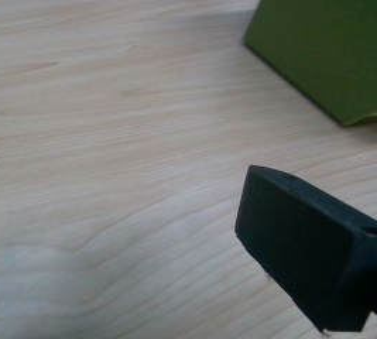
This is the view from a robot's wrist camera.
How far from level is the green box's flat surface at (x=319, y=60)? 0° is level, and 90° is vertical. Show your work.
Normal (right, down, forward): (-0.84, 0.19, -0.51)
Up: (0.28, -0.63, -0.72)
Result: 89 deg.
